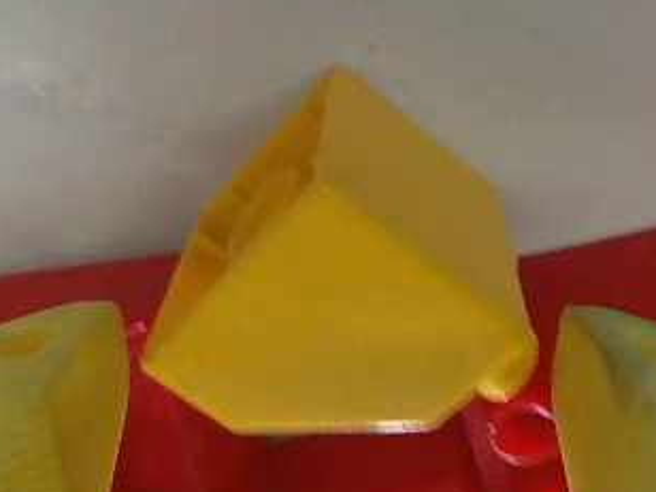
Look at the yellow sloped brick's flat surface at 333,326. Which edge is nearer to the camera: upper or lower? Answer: The upper edge
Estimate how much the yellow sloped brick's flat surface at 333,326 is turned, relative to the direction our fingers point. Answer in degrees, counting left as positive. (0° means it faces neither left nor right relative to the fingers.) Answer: 3
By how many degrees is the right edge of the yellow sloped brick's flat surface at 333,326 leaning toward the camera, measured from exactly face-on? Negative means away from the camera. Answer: 4
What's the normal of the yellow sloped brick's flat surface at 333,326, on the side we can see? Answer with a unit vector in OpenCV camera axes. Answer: (-0.06, 0.55, -0.84)
